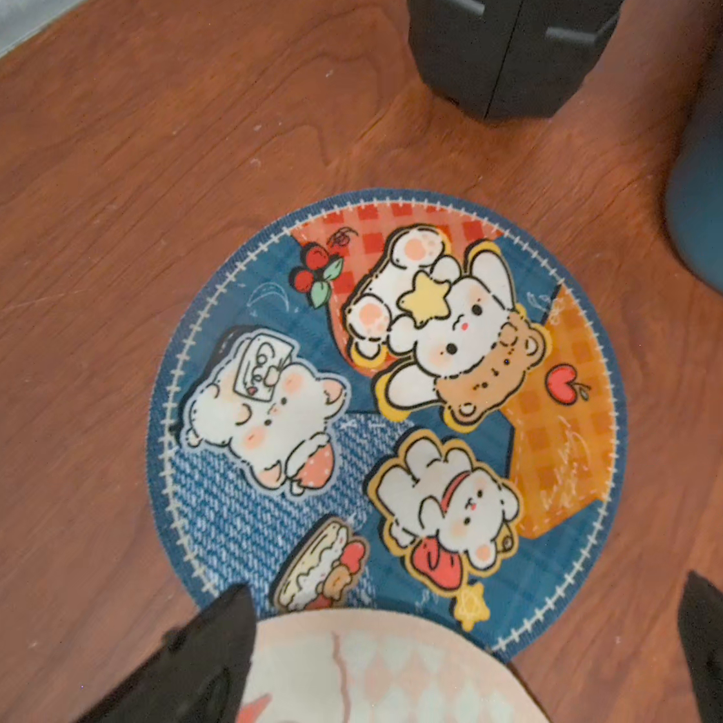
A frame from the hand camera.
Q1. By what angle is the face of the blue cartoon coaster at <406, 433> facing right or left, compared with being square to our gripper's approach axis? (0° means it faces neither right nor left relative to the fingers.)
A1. Right by 14 degrees

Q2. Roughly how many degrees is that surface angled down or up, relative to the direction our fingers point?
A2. Up by 41 degrees

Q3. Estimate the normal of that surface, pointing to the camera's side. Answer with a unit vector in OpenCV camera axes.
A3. [-0.05, -0.21, -0.98]

